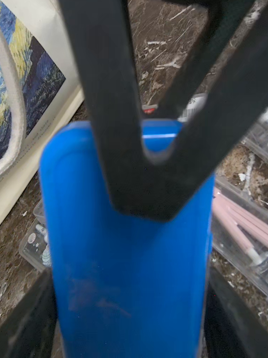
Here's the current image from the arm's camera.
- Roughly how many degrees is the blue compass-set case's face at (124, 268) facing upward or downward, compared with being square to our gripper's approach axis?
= 11 deg upward
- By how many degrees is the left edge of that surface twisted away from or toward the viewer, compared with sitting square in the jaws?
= 1 deg away from the viewer
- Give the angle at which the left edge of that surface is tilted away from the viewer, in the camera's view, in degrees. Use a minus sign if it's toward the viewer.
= 2
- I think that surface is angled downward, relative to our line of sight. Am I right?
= Yep
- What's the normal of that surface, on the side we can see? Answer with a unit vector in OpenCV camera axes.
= x=0.01, y=0.40, z=-0.92
